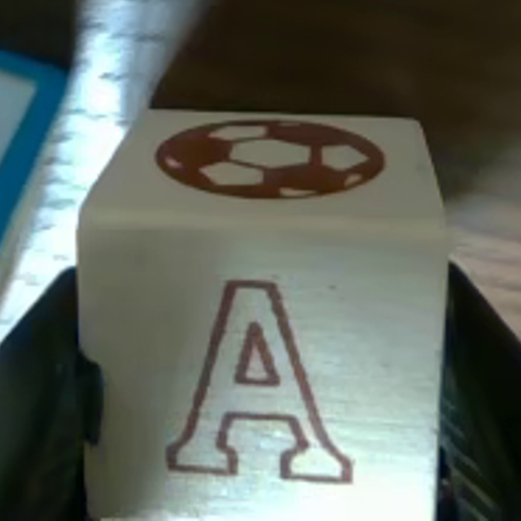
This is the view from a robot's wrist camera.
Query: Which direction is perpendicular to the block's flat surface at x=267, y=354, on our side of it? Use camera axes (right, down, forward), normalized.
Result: x=-0.03, y=0.38, z=-0.92
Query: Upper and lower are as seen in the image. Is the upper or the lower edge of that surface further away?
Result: Lower
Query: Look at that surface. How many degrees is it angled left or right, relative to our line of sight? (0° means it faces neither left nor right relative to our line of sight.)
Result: Left by 1°
